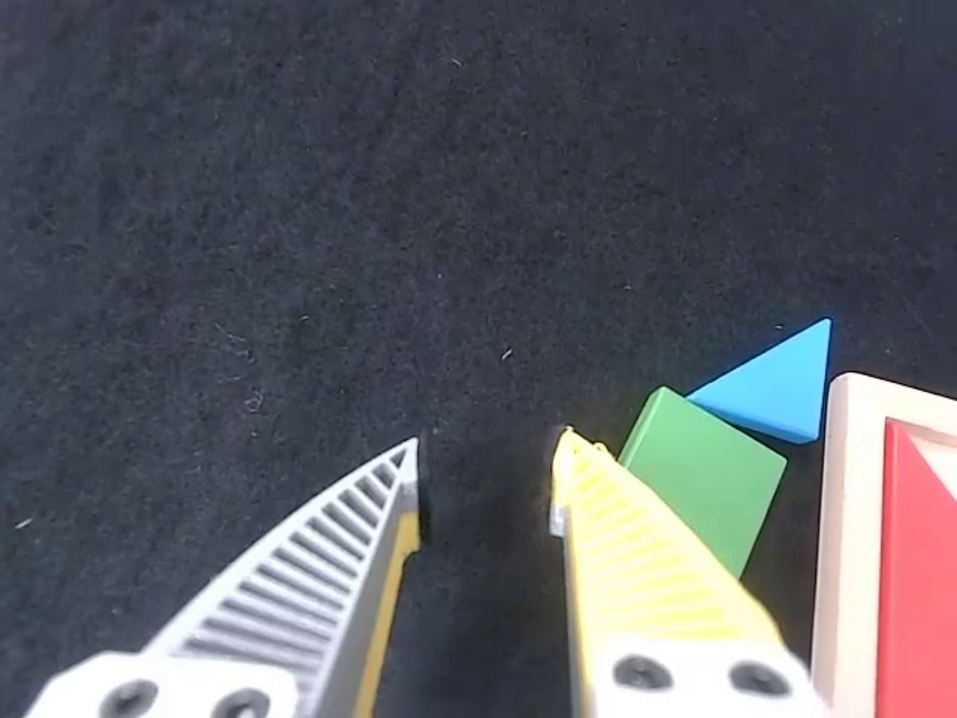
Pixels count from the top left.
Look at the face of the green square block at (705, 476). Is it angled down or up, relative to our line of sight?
up
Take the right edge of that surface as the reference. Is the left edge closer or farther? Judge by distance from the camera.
closer
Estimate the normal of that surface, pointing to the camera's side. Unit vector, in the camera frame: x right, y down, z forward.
(0.14, -0.28, -0.95)
